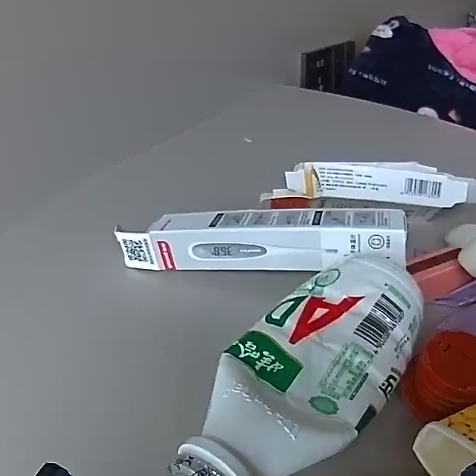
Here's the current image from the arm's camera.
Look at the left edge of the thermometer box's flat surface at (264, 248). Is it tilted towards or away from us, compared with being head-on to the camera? Away.
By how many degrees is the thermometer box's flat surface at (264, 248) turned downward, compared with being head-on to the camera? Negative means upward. 26
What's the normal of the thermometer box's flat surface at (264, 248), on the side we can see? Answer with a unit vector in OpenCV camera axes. [-0.25, 0.41, -0.88]
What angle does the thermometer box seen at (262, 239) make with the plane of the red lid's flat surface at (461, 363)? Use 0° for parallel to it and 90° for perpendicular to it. 12 degrees.
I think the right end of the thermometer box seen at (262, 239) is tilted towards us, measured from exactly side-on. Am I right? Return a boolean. True
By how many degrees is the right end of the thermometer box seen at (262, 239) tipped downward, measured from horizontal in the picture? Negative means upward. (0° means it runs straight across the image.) -4
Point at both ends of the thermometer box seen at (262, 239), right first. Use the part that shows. (408, 233) and (116, 253)
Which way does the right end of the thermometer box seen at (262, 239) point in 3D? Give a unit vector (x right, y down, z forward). [0.95, -0.07, -0.29]
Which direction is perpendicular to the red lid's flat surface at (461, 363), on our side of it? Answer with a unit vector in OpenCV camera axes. [-0.03, -0.79, -0.62]
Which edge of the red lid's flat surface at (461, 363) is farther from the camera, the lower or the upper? Upper.
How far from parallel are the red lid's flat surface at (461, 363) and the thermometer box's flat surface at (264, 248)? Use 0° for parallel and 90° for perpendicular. 77 degrees.
